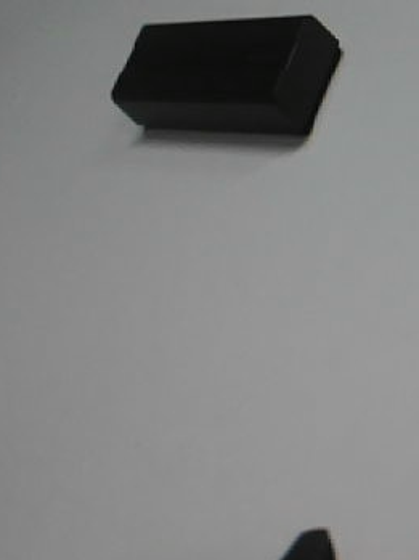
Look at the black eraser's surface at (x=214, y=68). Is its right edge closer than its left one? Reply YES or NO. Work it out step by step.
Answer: Normal (right, down, forward): (-0.65, -0.38, -0.66)
Result: YES
